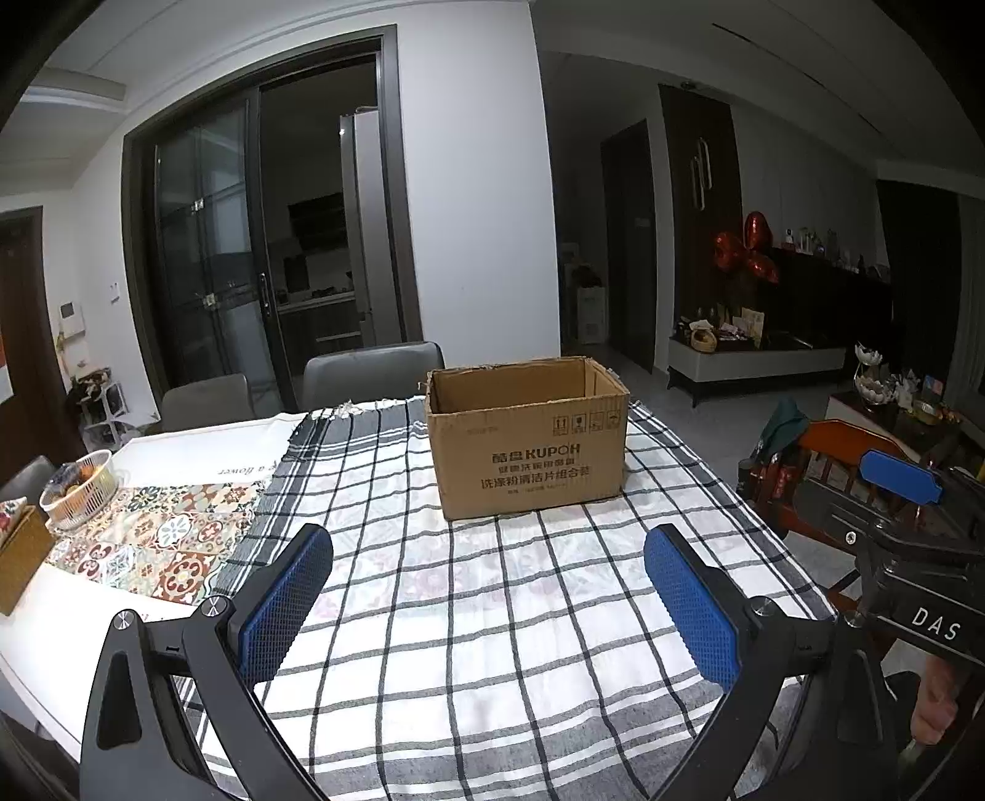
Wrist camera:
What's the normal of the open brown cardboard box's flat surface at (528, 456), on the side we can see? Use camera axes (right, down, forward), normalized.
(0.11, 0.42, -0.90)
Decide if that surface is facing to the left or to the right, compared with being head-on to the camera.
to the right
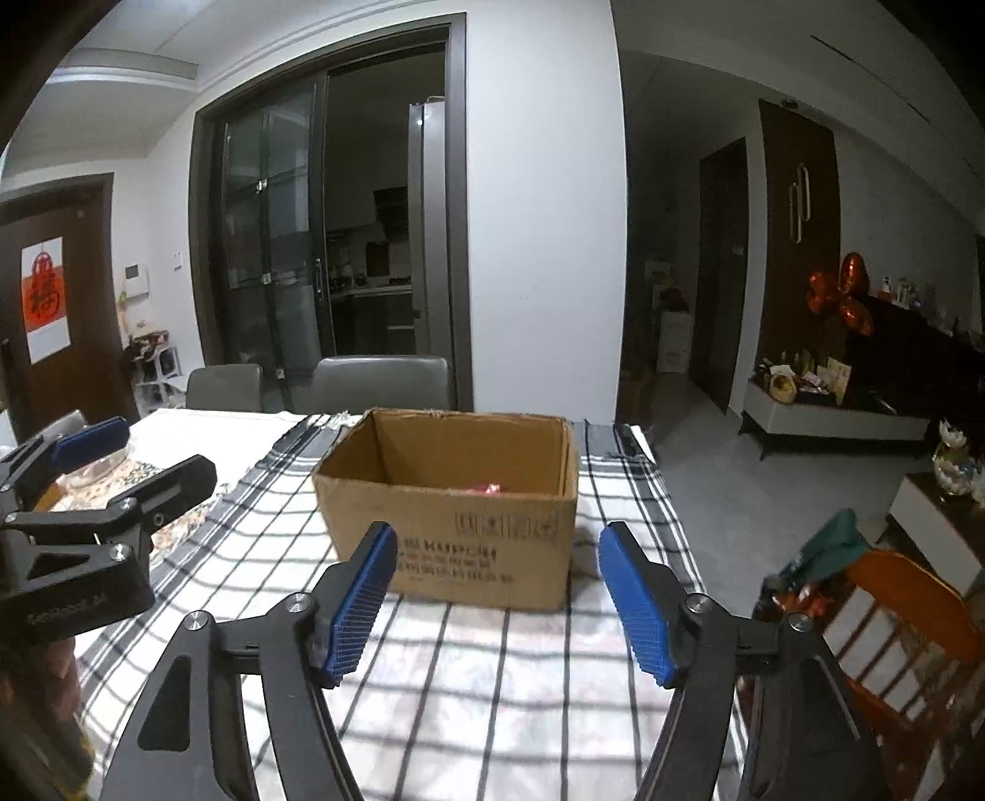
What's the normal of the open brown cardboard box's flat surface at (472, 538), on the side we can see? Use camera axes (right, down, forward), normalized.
(-0.14, 0.40, -0.90)
